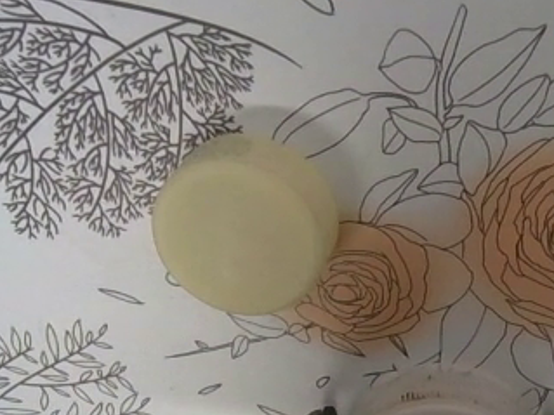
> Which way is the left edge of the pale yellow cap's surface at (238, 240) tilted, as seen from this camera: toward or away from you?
away
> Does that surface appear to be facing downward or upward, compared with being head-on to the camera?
down
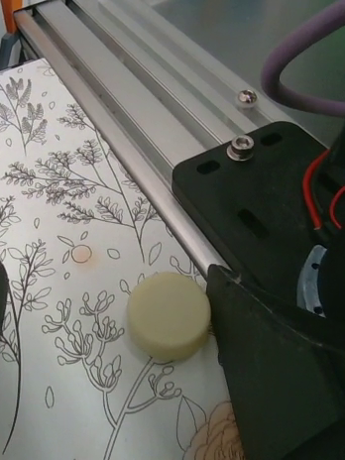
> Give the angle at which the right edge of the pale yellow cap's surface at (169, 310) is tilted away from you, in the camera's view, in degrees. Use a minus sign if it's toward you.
1
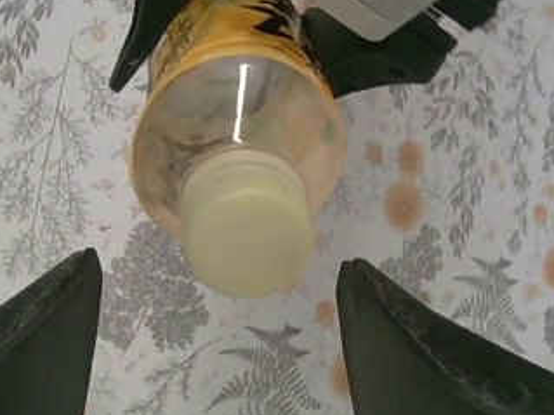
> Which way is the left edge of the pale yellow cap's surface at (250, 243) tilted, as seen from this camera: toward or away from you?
toward
